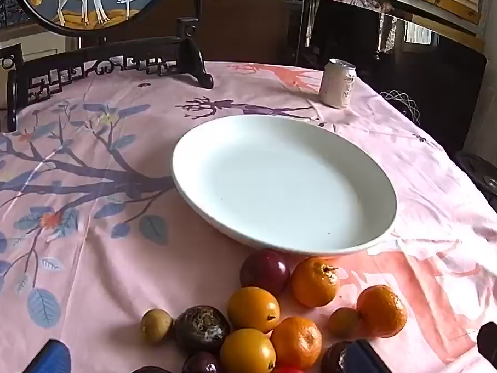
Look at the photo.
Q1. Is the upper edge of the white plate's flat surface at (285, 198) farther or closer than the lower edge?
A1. Farther

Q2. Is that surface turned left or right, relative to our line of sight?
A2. Right

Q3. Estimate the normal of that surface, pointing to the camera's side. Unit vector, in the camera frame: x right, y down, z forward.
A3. (0.15, -0.79, -0.60)

